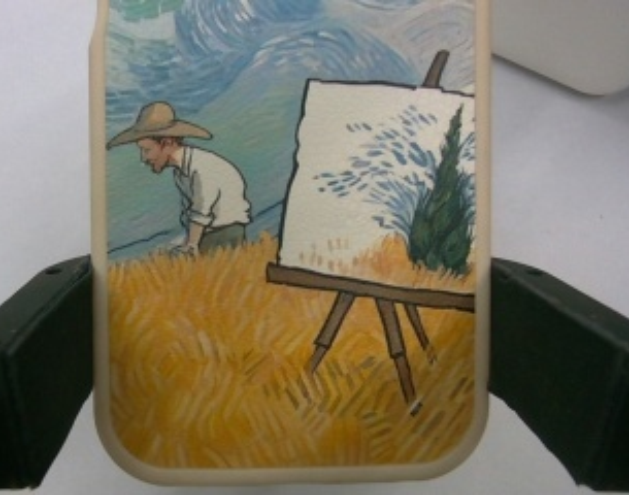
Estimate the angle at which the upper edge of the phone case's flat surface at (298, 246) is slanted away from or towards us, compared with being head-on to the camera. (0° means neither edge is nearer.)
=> Towards by 1 degree.
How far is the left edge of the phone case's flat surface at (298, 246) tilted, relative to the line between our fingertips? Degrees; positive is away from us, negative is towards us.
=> 1
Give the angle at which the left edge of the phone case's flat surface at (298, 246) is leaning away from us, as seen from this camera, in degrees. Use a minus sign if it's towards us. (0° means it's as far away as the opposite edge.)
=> -6
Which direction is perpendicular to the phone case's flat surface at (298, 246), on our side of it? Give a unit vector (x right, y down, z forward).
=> x=0.13, y=0.01, z=-0.99
